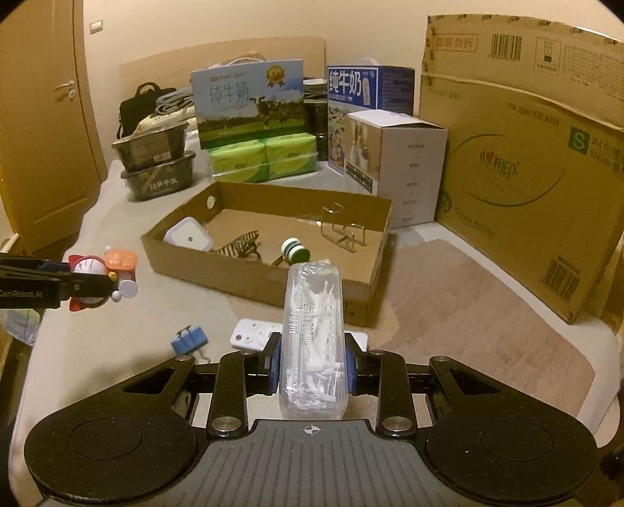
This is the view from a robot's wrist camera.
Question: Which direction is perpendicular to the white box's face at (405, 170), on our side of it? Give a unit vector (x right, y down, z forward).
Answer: (0.30, 0.53, -0.79)

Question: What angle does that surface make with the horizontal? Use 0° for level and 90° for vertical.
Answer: 89°

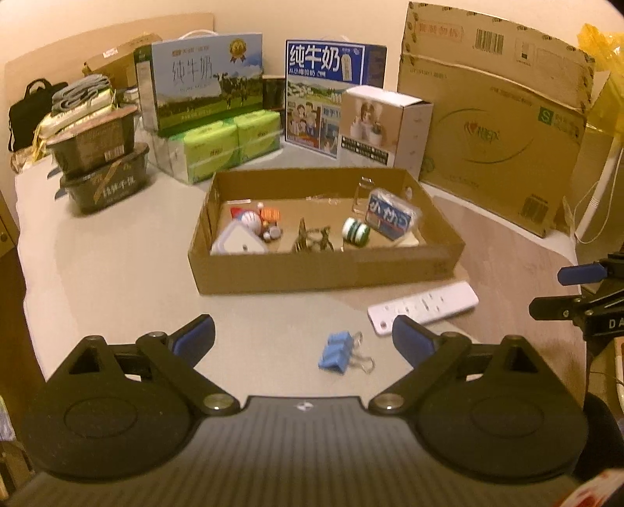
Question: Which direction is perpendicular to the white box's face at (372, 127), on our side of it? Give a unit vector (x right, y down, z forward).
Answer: (-0.70, 0.45, -0.55)

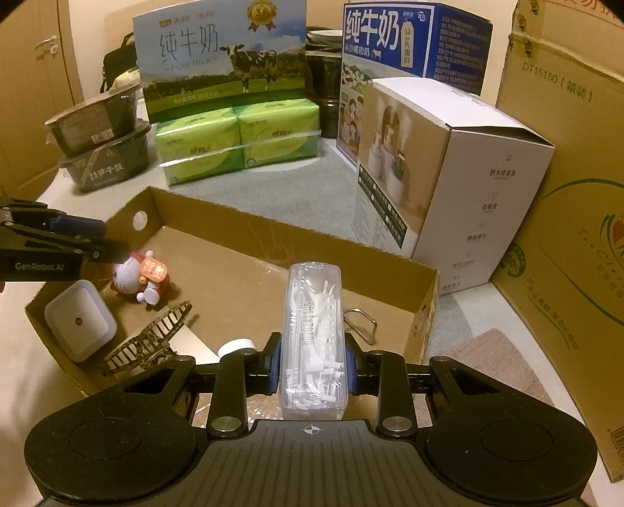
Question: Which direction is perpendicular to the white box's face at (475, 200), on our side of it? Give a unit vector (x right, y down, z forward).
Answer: (0.23, 0.68, -0.70)

